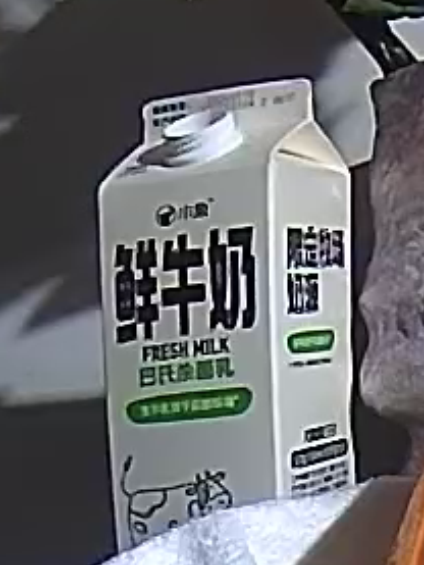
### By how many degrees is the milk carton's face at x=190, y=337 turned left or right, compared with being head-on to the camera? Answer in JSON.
{"direction": "left", "degrees": 27}

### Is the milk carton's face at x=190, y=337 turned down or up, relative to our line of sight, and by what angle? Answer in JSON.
{"direction": "down", "degrees": 2}

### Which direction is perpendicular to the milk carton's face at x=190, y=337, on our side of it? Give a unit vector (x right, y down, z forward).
x=-0.45, y=-0.01, z=-0.89

